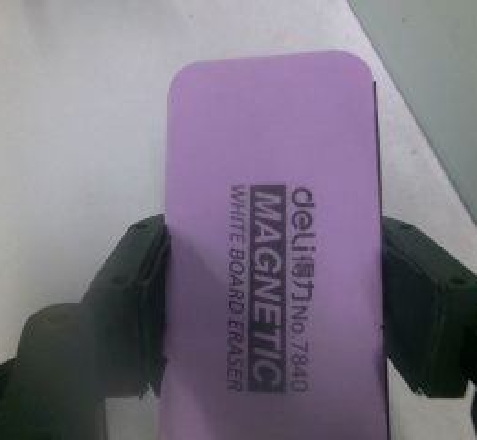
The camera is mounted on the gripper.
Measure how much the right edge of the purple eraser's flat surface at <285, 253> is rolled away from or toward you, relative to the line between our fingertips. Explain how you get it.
Normal (right, down, forward): (-0.14, -0.15, -0.98)
Line between the fingertips: (1.00, 0.01, 0.02)
Result: Toward me by 9°

